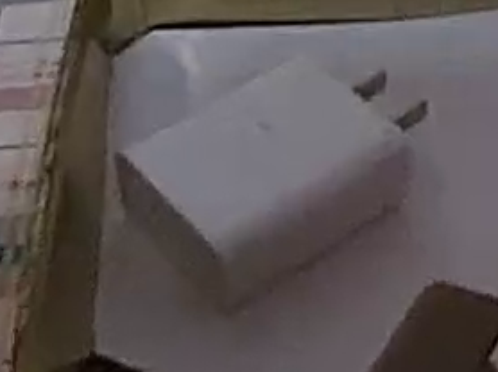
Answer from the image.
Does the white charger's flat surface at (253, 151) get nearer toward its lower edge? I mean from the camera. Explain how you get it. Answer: Normal (right, down, forward): (0.01, -0.63, -0.77)
Result: yes
